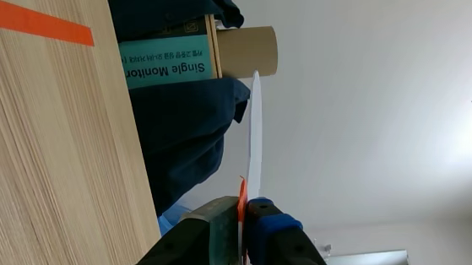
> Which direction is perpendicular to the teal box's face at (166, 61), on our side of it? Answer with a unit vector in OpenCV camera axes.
[0.07, 0.13, -0.99]
